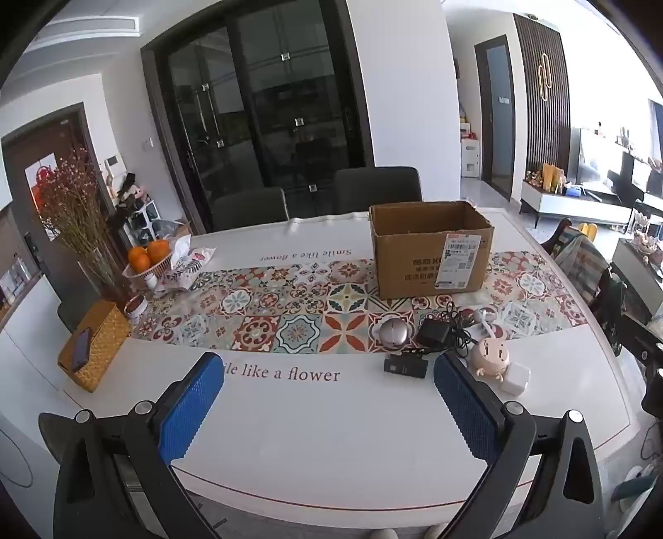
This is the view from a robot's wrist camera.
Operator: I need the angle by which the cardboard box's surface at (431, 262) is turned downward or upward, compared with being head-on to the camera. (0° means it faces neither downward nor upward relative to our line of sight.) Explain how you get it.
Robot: Normal (right, down, forward): x=-0.05, y=0.59, z=-0.80
Result: down by 36°
